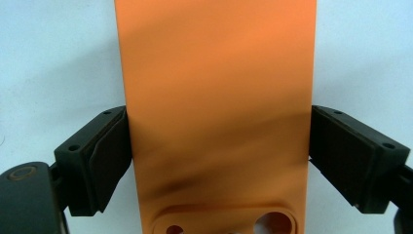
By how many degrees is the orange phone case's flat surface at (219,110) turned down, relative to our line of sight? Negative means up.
10
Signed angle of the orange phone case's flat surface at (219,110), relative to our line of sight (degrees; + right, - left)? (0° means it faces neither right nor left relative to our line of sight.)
3
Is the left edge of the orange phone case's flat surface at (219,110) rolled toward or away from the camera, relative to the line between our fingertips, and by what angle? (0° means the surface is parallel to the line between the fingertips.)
0 degrees
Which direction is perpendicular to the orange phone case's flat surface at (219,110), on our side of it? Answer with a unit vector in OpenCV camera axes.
x=0.00, y=0.21, z=-0.98
